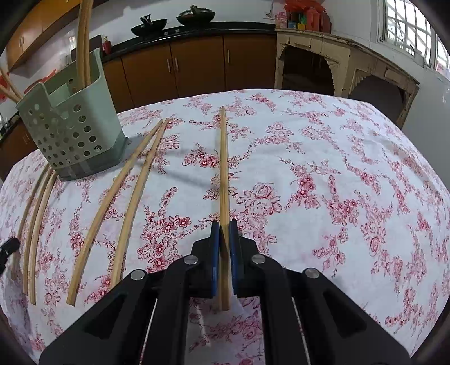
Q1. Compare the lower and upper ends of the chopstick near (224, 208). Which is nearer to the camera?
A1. The lower end.

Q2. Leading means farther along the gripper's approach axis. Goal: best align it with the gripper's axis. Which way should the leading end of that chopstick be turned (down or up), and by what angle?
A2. Turn it 34 degrees down.

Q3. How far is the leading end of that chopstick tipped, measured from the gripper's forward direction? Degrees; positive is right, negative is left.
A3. 0

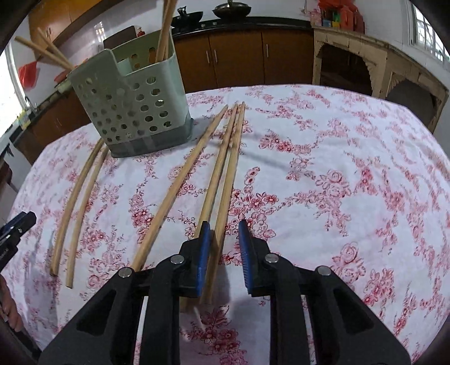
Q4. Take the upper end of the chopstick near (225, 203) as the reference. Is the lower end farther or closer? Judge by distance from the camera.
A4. Closer.

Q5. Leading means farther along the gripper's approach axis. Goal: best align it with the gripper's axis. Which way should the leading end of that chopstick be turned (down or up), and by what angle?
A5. Turn it 38 degrees down.

